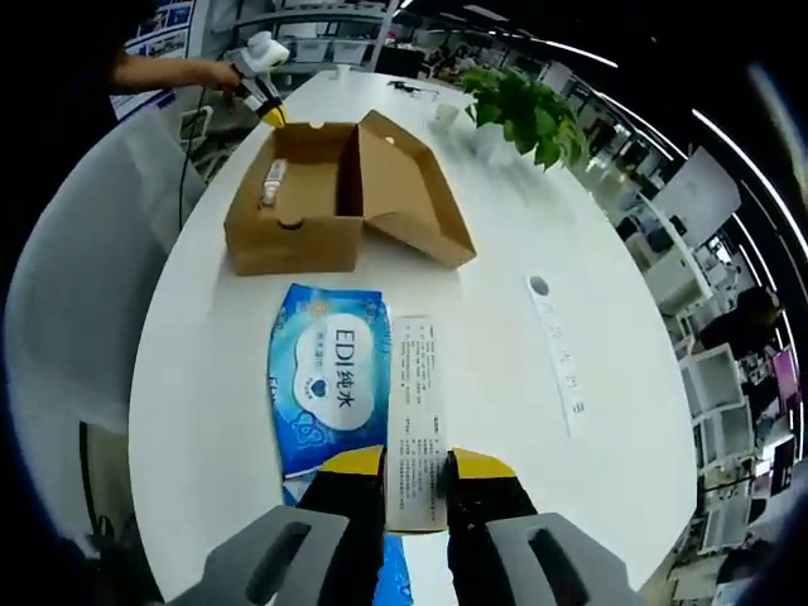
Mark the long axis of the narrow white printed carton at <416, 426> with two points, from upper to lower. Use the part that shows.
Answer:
<416, 316> and <417, 534>
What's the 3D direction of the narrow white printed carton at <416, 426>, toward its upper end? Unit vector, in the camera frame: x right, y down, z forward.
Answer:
(0.03, -0.69, 0.72)
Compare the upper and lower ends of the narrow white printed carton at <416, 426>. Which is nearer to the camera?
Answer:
lower
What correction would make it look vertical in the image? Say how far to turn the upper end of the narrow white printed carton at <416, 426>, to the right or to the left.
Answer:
0 degrees
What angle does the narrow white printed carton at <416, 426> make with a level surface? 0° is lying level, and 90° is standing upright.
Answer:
13 degrees
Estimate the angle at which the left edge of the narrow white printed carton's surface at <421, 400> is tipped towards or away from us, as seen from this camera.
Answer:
away by 1 degree
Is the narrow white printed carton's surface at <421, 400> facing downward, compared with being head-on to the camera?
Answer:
nope
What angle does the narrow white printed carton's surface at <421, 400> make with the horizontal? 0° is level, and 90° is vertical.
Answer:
22 degrees
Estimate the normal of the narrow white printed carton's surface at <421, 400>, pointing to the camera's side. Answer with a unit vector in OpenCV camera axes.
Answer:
(-0.06, -0.71, -0.70)
